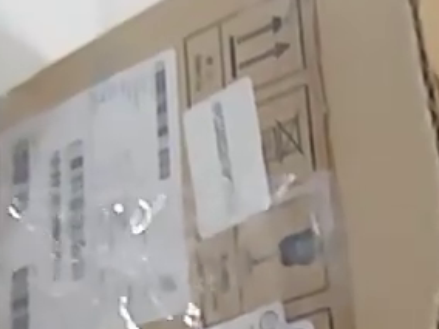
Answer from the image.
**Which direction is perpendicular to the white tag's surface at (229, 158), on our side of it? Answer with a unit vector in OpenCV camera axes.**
(-0.67, -0.37, -0.65)

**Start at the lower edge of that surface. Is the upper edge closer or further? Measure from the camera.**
Further

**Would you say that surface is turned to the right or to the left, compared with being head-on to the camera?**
Left

